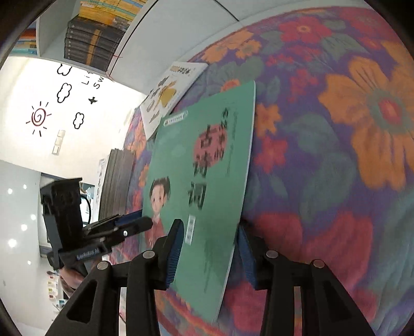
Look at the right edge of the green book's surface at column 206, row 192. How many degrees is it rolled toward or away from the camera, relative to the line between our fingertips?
42° toward the camera
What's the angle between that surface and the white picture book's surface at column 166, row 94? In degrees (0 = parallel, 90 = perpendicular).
2°
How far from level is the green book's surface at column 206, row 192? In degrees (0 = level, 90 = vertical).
1°
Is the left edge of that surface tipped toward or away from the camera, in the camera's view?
away from the camera
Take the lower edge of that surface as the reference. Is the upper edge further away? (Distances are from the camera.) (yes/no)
yes
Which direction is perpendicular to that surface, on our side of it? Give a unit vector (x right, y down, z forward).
[-0.68, -0.27, -0.68]
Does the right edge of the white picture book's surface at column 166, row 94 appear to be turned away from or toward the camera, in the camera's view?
toward the camera
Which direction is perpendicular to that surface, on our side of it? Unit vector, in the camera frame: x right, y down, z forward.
[-0.69, -0.29, -0.67]
